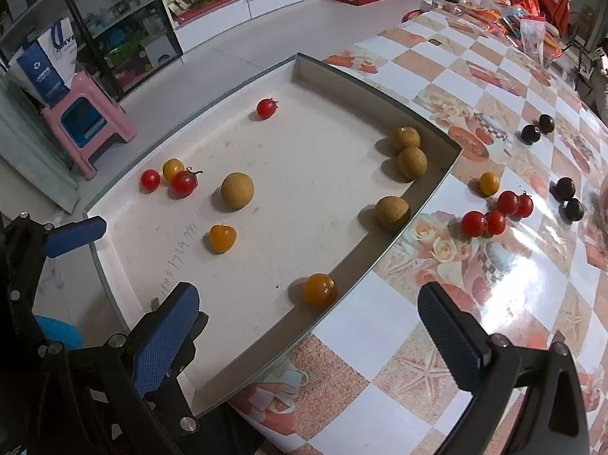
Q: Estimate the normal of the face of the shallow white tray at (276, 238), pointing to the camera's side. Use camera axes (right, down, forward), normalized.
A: x=-0.07, y=-0.40, z=-0.91
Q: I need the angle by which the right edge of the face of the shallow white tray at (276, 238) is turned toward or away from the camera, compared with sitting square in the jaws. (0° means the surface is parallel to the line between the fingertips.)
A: toward by 3°
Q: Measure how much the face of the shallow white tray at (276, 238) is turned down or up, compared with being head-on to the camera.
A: up by 21°
